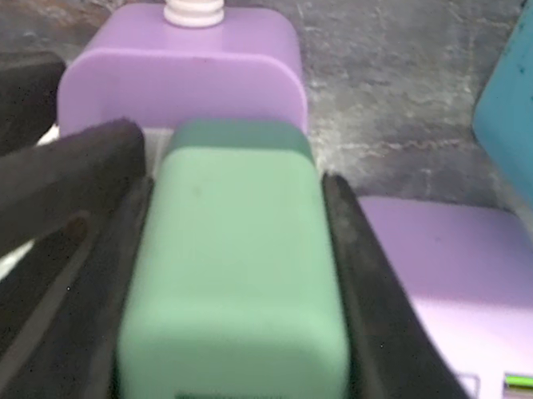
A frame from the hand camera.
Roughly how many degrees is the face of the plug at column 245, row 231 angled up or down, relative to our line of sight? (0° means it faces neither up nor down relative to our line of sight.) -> 55° up.
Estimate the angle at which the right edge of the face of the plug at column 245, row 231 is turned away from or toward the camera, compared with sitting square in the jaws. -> 3° away from the camera.
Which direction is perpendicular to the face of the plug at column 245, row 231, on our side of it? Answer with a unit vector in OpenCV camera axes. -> [0.07, -0.84, -0.53]
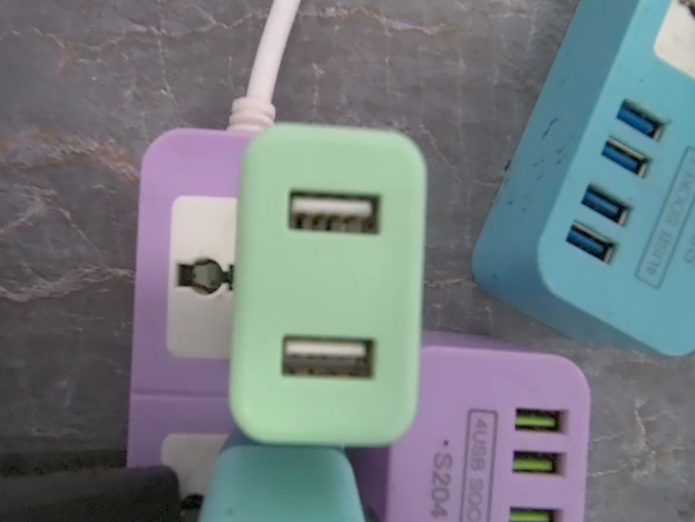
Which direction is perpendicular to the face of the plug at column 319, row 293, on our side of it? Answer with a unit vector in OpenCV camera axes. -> [0.22, -0.01, -0.98]
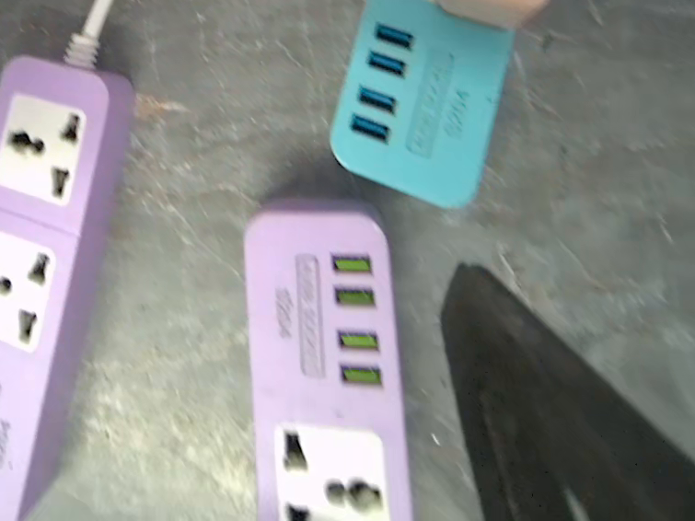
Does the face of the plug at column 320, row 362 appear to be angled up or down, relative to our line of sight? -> Down.
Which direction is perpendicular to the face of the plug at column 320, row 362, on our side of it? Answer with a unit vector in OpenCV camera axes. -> [-0.01, 0.20, -0.98]
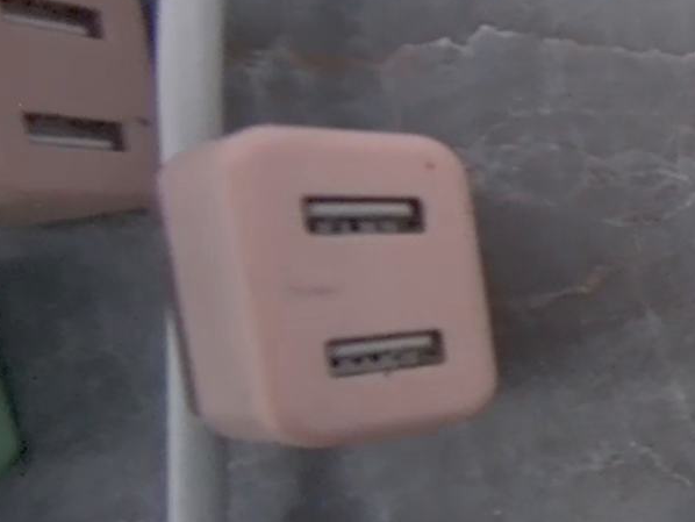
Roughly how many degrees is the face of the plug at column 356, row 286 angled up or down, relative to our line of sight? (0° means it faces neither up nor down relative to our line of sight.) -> 1° up.
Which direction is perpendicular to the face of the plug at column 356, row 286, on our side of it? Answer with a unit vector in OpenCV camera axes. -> [0.21, -0.04, -0.98]
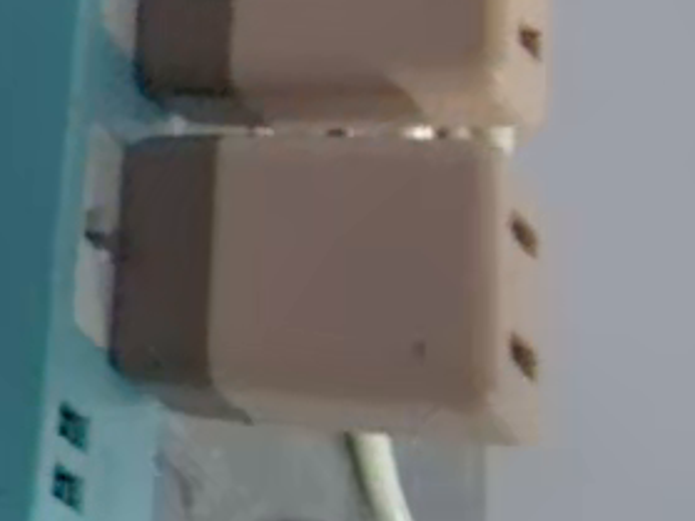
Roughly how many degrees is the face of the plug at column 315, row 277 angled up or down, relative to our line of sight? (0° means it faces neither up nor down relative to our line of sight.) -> 16° up.
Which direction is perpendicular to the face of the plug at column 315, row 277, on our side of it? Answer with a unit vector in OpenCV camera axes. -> [-0.23, -0.28, -0.93]
